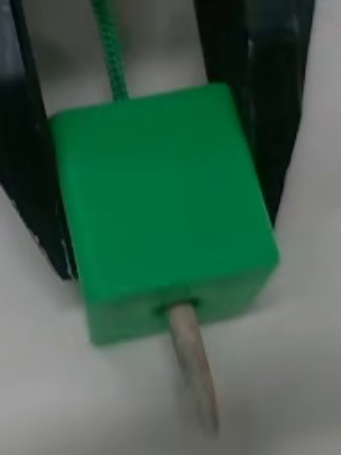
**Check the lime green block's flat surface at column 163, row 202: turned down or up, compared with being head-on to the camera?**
Up.

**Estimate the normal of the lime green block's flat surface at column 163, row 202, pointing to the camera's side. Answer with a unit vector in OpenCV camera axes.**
x=0.06, y=-0.42, z=-0.91

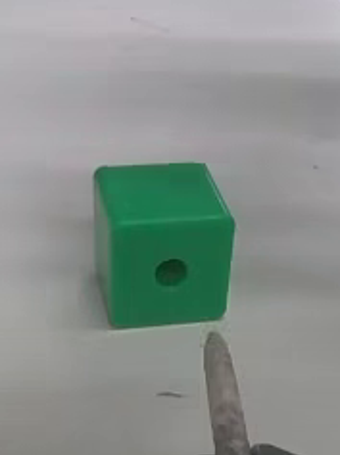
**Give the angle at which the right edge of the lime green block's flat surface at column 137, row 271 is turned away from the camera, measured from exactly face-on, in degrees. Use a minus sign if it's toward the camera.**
12

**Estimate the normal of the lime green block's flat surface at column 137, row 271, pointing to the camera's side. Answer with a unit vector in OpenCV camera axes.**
x=0.22, y=0.43, z=-0.87

